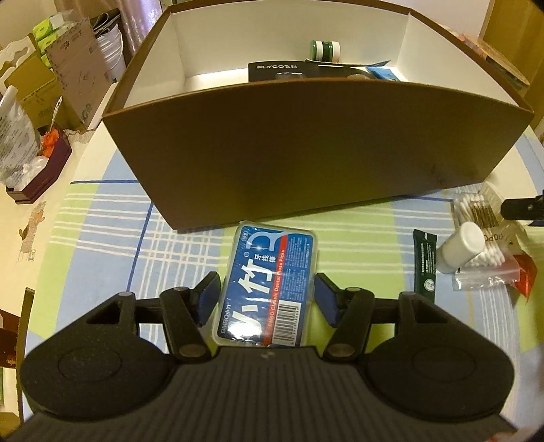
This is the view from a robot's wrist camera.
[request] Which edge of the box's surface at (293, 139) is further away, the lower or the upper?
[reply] lower
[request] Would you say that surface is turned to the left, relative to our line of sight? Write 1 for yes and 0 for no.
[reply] 0
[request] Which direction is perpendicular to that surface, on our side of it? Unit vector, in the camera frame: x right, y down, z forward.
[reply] x=0.18, y=0.87, z=-0.46
